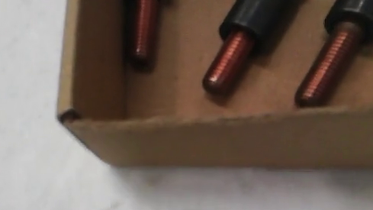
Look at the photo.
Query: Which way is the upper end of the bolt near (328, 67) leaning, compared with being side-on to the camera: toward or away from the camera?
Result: away from the camera
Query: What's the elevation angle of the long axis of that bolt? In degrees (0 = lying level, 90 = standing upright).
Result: 4°
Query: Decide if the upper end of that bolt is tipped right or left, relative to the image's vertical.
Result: right
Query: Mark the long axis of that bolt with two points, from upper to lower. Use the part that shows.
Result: (355, 23) and (304, 108)
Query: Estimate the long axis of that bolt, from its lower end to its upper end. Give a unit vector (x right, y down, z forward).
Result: x=0.51, y=-0.81, z=0.28
